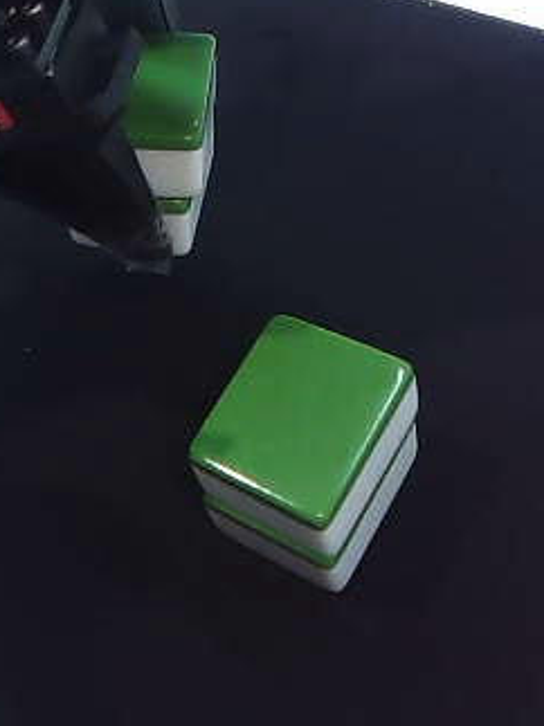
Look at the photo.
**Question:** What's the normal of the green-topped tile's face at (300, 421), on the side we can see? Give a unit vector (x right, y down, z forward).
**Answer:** x=-0.13, y=-0.49, z=-0.86

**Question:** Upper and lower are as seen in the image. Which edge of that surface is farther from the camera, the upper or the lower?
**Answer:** The upper edge.

